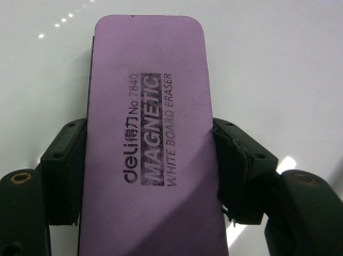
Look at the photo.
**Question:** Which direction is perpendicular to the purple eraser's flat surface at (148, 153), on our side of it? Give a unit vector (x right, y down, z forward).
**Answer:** (0.19, -0.32, -0.93)

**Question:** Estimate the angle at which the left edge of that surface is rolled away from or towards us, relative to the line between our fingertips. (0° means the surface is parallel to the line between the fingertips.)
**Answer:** 0 deg

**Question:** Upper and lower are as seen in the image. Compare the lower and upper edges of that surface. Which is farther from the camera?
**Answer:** upper

